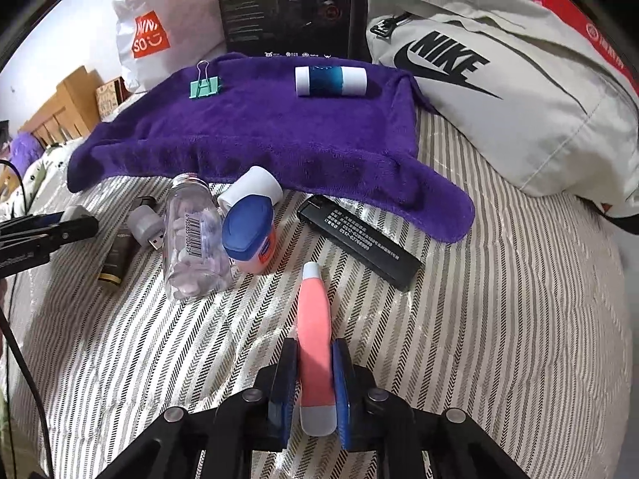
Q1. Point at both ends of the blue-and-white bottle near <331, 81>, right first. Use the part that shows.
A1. <367, 83> and <294, 82>

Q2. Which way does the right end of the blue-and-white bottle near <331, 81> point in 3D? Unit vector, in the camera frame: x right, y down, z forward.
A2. x=1.00, y=-0.03, z=0.02

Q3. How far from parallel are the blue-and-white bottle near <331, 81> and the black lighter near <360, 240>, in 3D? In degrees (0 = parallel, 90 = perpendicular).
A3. 43°

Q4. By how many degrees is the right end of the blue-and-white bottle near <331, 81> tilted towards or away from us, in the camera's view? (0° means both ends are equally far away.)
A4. 5° away from us

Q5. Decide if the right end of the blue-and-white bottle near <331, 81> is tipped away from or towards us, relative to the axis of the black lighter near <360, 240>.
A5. away from us

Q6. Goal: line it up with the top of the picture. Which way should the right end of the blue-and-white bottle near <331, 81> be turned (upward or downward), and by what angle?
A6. 0°

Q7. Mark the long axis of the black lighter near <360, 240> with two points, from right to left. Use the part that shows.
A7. <416, 282> and <302, 201>

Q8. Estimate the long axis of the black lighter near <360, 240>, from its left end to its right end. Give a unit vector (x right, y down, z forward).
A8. x=0.76, y=0.56, z=-0.34

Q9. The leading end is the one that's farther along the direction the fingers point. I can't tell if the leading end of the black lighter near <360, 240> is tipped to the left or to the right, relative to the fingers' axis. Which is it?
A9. to the left

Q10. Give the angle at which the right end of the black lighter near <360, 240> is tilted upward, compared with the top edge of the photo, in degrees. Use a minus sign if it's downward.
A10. -36

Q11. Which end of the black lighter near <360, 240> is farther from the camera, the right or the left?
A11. the left end

